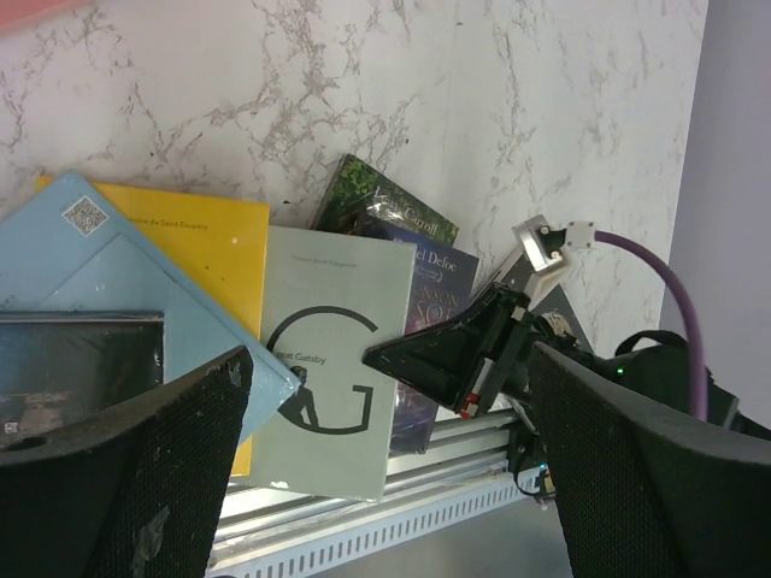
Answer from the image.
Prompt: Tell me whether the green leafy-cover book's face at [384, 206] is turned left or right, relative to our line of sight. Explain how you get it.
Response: Normal (right, down, forward): (0.55, 0.12, -0.82)
Result: right

